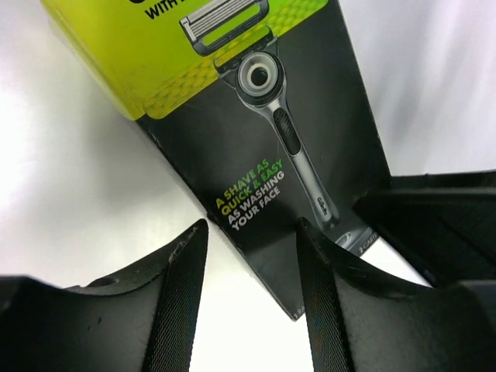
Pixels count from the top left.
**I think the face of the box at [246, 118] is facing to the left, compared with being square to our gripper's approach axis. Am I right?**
No

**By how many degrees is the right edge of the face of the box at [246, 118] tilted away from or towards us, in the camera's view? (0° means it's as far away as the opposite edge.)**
Away by 27 degrees

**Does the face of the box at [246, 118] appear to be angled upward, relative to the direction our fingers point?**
Yes

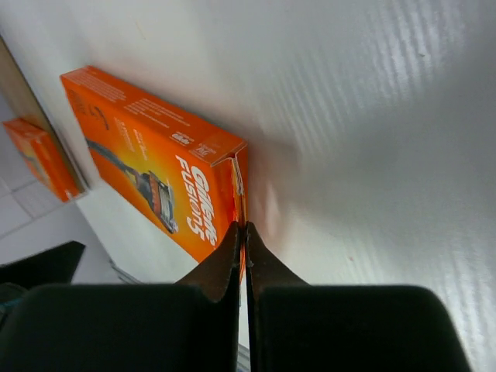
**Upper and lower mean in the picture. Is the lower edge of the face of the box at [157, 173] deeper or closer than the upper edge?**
Deeper

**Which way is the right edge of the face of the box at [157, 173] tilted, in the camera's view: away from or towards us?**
Towards

